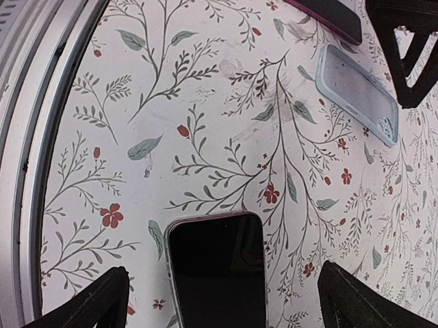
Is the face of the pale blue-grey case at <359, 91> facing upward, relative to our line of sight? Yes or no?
yes
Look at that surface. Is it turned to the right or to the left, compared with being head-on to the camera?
to the right
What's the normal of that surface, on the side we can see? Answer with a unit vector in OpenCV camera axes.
[0.29, -0.14, -0.95]
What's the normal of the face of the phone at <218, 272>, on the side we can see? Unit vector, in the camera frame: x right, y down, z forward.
[0.25, -0.04, -0.97]
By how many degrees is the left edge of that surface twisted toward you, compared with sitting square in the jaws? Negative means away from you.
15
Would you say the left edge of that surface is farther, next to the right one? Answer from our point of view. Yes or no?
no
